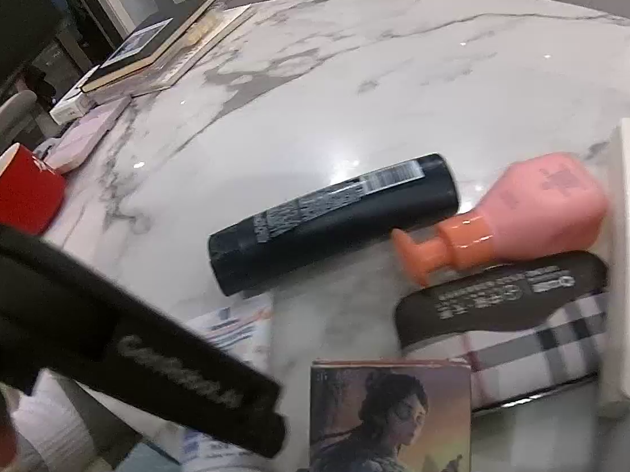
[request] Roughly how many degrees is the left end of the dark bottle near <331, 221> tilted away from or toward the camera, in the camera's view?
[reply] 5° away
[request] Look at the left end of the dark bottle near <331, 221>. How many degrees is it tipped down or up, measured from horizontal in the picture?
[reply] 21° down
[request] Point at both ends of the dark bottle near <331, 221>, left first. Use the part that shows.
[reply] <214, 273> and <453, 179>
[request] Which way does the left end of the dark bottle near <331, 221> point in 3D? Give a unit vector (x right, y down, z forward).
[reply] x=-0.92, y=0.37, z=0.13
